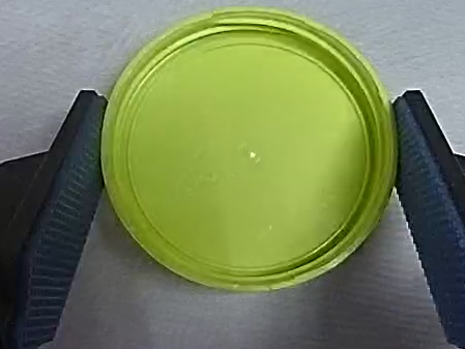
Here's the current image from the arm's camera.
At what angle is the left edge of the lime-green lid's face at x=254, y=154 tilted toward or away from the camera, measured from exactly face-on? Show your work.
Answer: Normal (right, down, forward): x=0.03, y=-0.14, z=-0.99
Result: 4° toward
